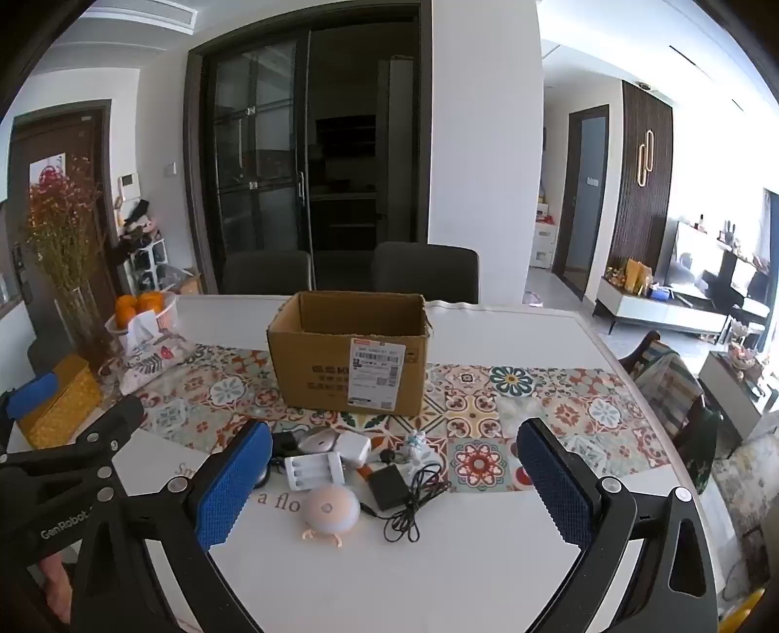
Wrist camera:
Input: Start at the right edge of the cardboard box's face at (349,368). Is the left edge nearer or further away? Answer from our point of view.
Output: further away
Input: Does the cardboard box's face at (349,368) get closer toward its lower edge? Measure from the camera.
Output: no
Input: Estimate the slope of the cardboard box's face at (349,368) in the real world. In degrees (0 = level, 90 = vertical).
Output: 89°
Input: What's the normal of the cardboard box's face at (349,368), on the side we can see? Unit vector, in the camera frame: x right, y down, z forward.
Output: [-0.09, 0.47, -0.88]
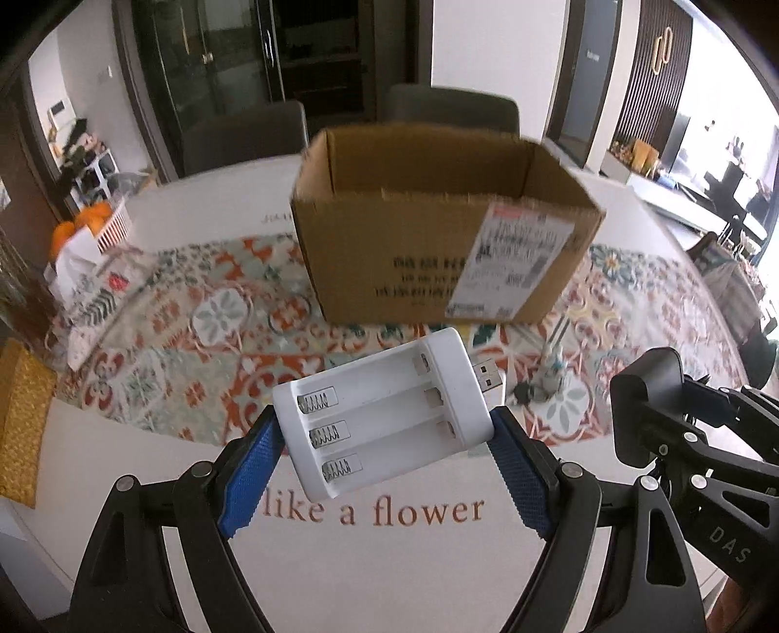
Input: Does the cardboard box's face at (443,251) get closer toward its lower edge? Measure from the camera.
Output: no
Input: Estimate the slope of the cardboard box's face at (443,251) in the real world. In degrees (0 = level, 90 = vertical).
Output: 89°
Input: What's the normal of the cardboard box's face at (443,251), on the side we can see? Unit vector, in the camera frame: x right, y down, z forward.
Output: [0.00, 0.82, -0.57]
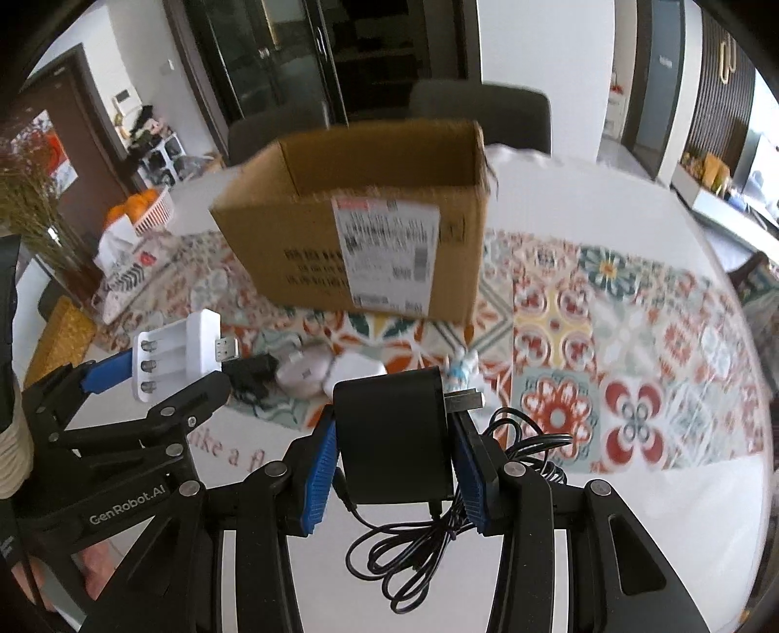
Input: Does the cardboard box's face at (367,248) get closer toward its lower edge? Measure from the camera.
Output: no
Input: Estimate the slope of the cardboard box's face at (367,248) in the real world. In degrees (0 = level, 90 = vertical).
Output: 89°
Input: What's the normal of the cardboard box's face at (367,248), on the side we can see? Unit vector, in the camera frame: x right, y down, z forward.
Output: [-0.22, 0.82, -0.53]
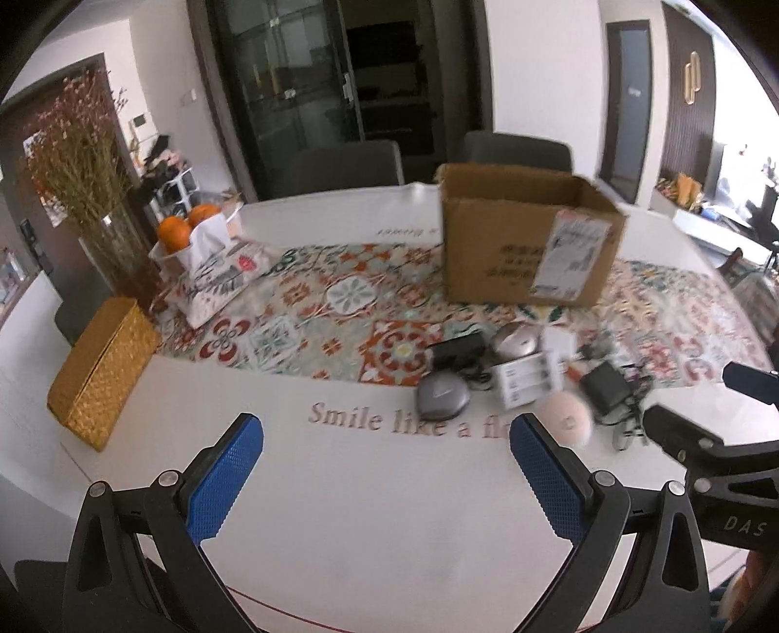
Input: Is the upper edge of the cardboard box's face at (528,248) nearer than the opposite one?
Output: yes
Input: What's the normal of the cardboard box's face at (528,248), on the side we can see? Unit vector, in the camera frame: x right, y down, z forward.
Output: [-0.14, 0.72, -0.68]
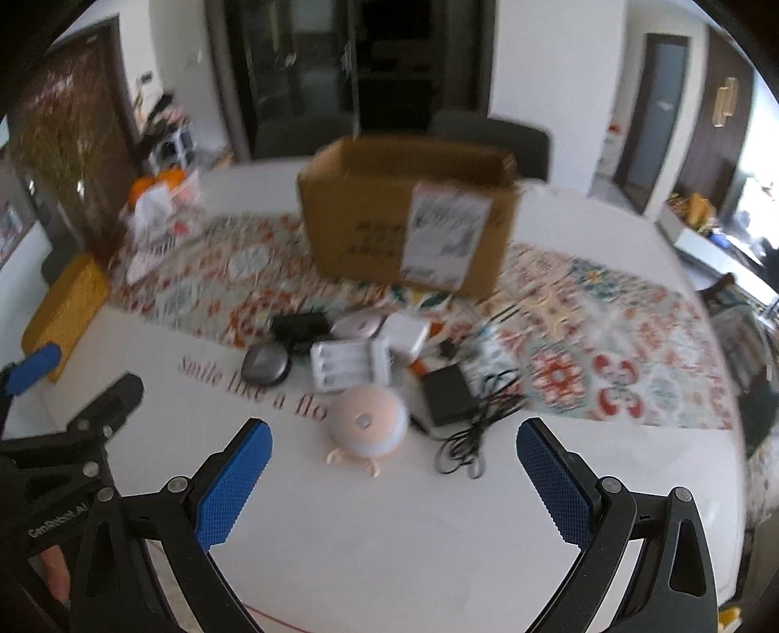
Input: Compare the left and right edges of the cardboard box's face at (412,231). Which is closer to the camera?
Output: right
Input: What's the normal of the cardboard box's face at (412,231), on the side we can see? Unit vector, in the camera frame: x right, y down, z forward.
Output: [-0.24, 0.76, -0.61]
